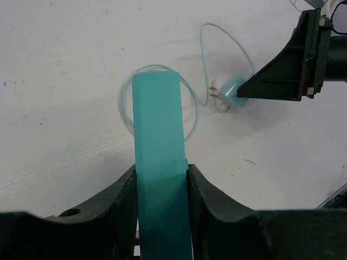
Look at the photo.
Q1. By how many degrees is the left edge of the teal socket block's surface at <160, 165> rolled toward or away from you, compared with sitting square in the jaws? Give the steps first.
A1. Normal (right, down, forward): (0.02, -0.19, -0.98)
Line between the fingertips: (1.00, 0.00, 0.00)
Result: 1 degree toward

